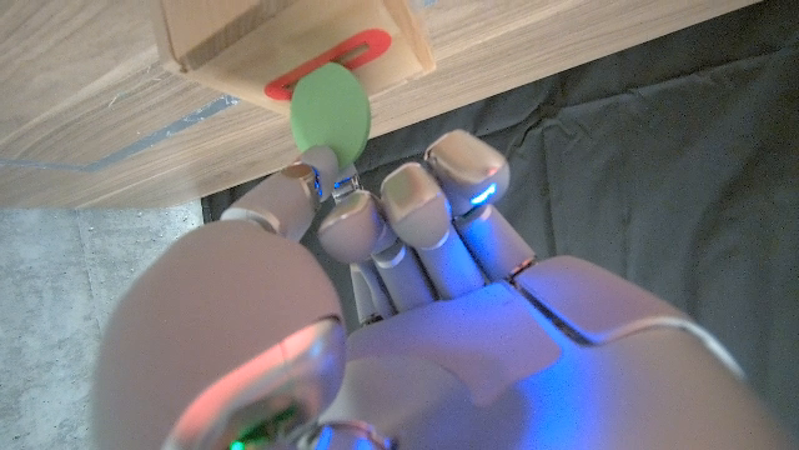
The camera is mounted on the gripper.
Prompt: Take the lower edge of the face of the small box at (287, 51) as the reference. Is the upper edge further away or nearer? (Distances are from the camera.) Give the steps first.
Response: Normal (right, down, forward): x=0.22, y=0.97, z=0.01
Result: Nearer.

